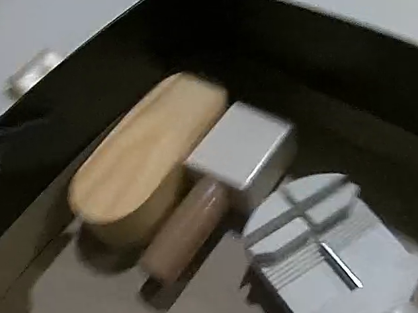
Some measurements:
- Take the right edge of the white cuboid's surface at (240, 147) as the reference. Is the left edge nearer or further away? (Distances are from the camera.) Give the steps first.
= Normal (right, down, forward): (-0.21, -0.62, -0.76)
Result: Further away.
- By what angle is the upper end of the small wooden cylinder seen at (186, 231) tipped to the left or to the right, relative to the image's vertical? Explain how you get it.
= Ends: upper (223, 183); lower (150, 280)
Result: Right by 37°.
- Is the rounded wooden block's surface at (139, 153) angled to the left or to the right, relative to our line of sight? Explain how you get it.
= Normal (right, down, forward): (-0.19, -0.62, -0.76)
Result: Left.
